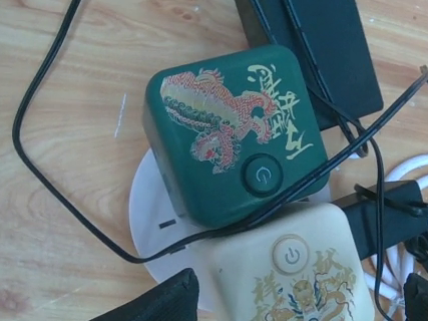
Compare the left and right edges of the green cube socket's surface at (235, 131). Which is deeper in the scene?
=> Right
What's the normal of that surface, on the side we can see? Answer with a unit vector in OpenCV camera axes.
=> [0.16, -0.09, -0.98]
